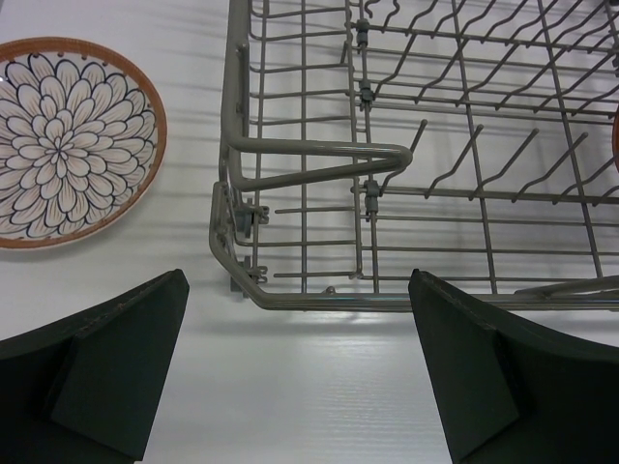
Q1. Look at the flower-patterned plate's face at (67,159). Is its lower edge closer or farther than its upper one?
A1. closer

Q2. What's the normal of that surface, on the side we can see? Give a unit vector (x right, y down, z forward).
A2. [0.10, -0.29, -0.95]

